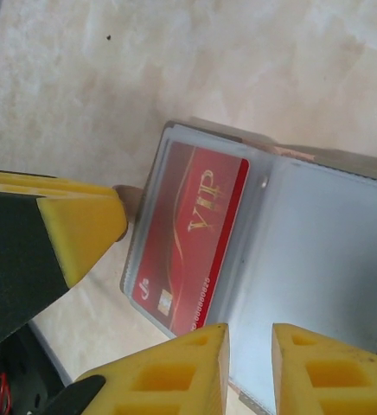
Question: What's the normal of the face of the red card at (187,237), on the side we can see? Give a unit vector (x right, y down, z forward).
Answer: (-0.74, -0.08, -0.66)

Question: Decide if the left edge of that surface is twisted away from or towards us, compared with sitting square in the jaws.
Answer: away from us

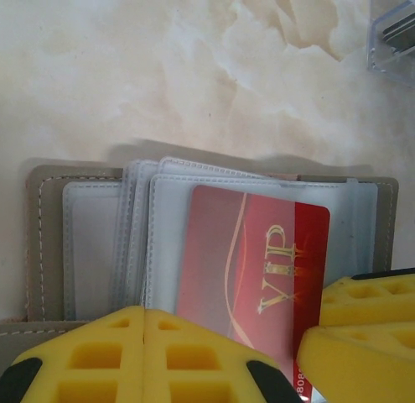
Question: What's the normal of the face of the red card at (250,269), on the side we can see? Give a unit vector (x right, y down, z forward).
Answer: (0.48, 0.00, -0.88)

